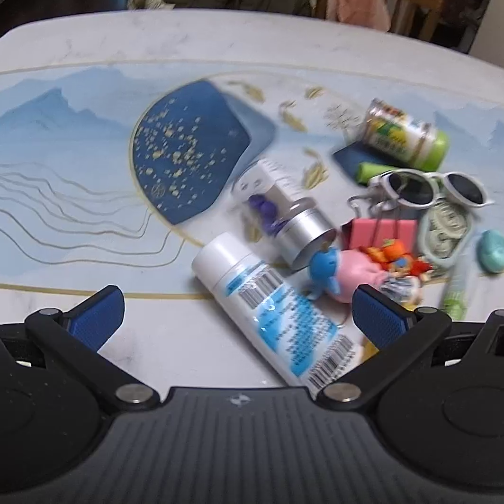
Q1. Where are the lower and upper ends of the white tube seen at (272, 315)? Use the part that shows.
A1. (340, 382) and (206, 245)

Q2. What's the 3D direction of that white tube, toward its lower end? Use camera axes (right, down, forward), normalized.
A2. x=0.69, y=0.70, z=-0.21

